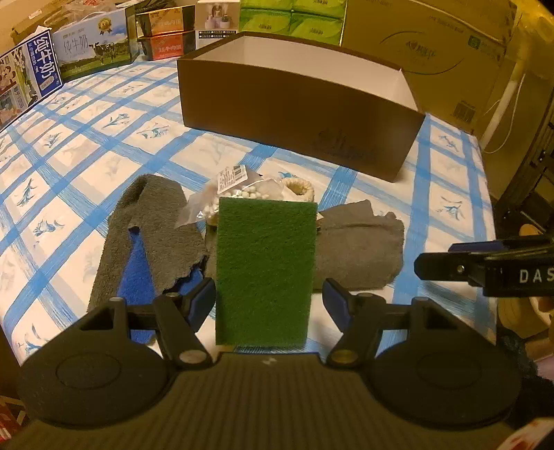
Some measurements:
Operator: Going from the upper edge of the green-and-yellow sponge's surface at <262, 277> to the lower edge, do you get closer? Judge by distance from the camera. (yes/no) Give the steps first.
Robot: Normal (right, down, forward): x=0.12, y=0.09, z=-0.99
Result: No.
